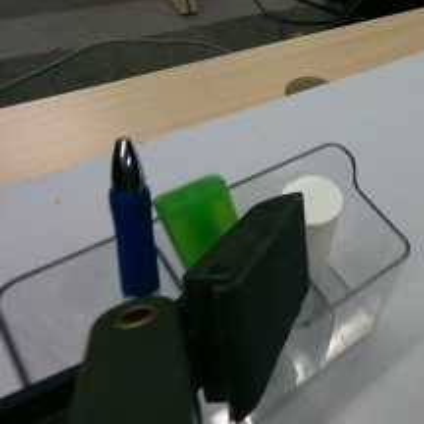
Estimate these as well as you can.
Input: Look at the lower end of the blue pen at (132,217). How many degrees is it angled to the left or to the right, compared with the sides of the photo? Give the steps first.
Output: Ends: lower (142,296); upper (122,138)
Result: To the right by 7°.
